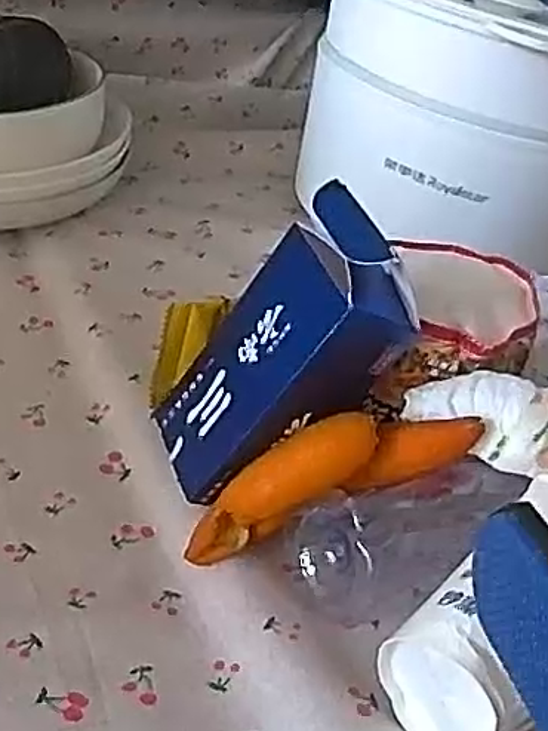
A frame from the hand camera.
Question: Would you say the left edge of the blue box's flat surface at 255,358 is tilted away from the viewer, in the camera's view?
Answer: Yep

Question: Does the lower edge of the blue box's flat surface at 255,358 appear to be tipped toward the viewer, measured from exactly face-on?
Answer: Yep

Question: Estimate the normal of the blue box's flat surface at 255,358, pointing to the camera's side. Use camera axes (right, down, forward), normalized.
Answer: x=-0.74, y=-0.23, z=-0.63

